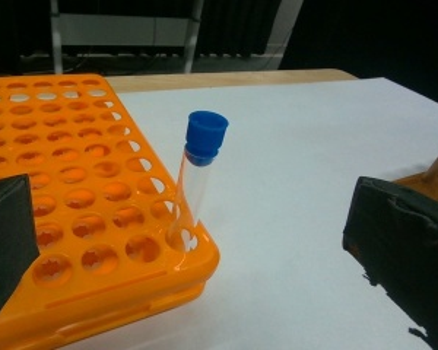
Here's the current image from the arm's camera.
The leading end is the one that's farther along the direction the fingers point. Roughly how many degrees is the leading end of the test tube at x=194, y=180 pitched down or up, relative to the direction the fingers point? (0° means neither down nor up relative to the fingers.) 66 degrees down
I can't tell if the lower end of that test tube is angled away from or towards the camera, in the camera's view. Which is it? Away from the camera
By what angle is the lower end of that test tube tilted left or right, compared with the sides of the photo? 13 degrees left
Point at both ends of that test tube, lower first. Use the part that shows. x=178, y=249 and x=209, y=111
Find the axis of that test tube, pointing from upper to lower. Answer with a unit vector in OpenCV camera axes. x=-0.22, y=0.75, z=0.63
